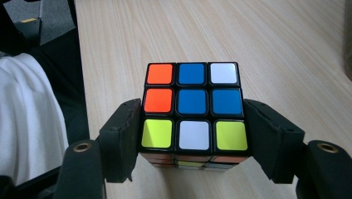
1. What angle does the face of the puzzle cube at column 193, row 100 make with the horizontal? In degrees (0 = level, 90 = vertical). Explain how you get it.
Normal (right, down, forward): (-0.07, -0.43, -0.90)
Up: (-0.06, -0.46, -0.88)
Result: 2 degrees.
